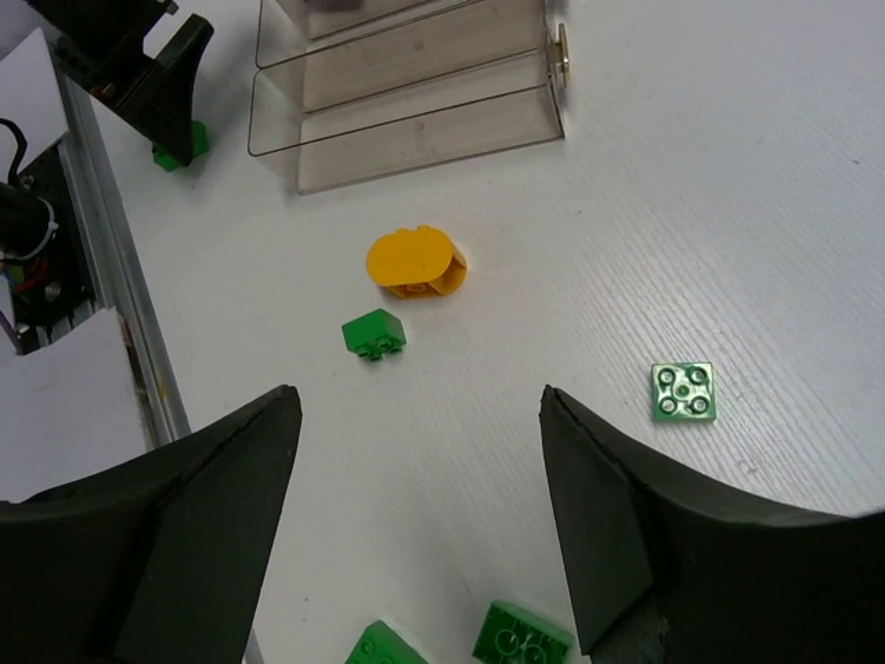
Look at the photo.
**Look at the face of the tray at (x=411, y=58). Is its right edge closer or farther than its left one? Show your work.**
Normal (right, down, forward): x=-0.35, y=-0.24, z=-0.90
Result: closer

